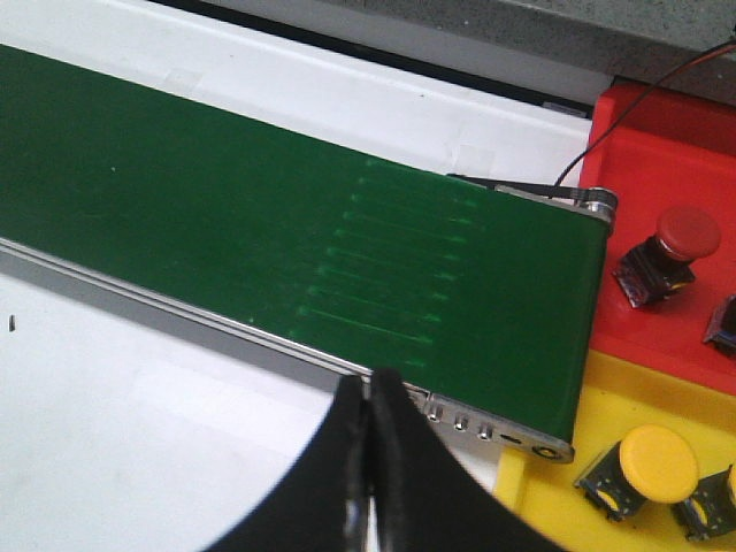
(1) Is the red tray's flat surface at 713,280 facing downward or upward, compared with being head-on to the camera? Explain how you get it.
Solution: Normal (right, down, forward): x=0.02, y=-0.50, z=-0.86
Result: Up
